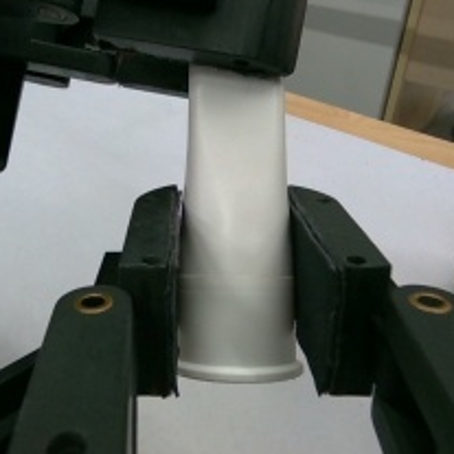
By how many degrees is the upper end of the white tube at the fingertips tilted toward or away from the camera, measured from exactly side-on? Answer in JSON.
{"direction": "away", "degrees": 7}
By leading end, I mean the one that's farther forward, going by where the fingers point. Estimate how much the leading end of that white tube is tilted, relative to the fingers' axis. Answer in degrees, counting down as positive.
-63
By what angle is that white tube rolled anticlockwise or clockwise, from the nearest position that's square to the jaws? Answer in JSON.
{"direction": "clockwise", "degrees": 2}
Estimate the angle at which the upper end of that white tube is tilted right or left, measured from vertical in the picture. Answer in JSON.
{"direction": "right", "degrees": 1}
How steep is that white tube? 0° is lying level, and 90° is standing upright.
47 deg.
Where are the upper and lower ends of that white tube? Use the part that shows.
<239, 65> and <231, 381>
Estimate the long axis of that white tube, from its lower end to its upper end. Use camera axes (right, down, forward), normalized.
x=0.03, y=-0.99, z=0.10
